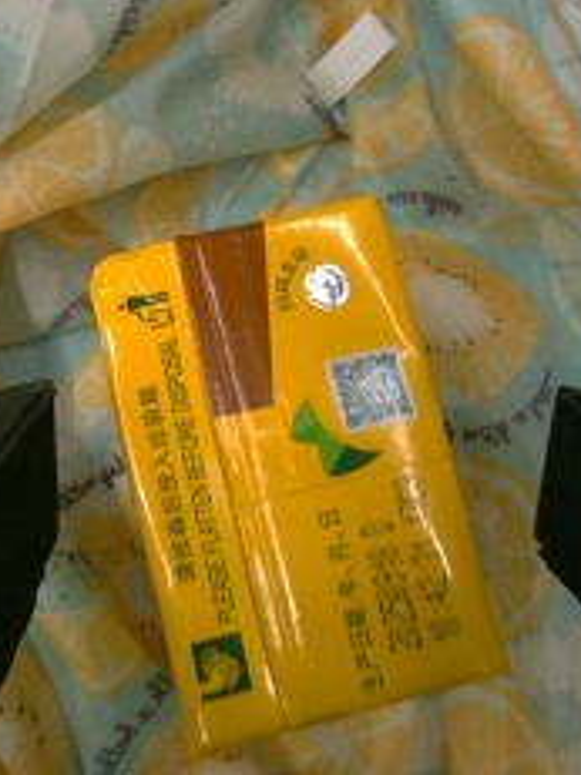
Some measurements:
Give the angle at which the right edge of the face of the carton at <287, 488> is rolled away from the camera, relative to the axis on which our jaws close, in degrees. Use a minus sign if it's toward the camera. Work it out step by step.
Normal (right, down, forward): [0.10, -0.17, -0.98]
Line between the fingertips: [1.00, 0.00, 0.09]
Result: 0

